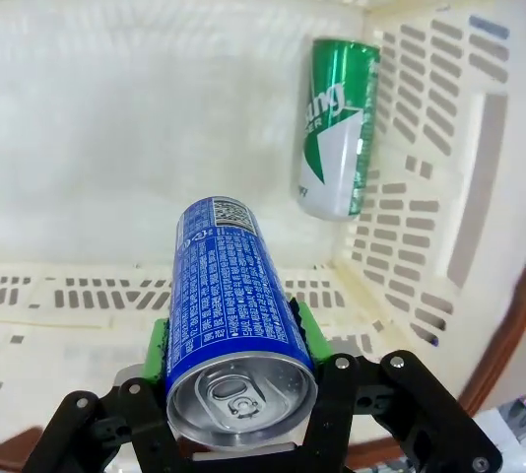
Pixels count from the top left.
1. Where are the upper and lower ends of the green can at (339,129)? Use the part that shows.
(345,39) and (329,220)
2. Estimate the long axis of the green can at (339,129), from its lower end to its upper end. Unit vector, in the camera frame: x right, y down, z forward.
[0.09, -0.94, -0.33]
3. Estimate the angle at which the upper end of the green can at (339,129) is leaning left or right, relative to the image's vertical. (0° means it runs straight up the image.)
5 deg right
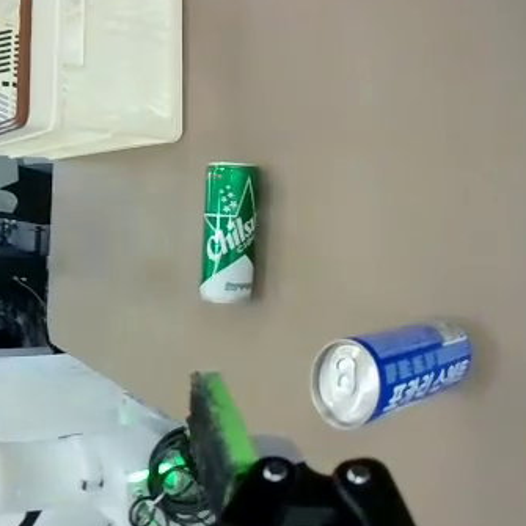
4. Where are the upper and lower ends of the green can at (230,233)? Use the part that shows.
(232,163) and (225,303)
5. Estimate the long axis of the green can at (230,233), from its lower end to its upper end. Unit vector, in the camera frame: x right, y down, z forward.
[0.07, -1.00, -0.07]
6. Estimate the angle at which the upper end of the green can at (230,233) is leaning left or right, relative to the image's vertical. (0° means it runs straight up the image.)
3 deg right
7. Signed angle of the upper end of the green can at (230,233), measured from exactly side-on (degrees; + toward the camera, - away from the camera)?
1
